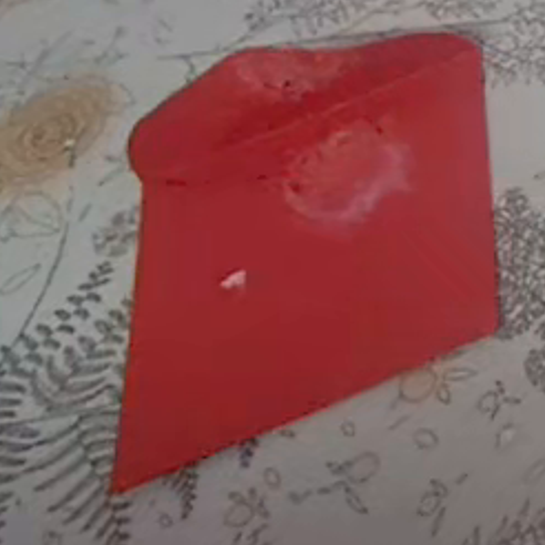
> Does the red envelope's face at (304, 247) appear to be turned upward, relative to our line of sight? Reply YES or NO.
YES
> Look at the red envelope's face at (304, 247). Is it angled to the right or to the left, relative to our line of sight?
Left
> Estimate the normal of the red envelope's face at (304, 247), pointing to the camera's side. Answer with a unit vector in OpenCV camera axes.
[-0.54, -0.52, -0.66]
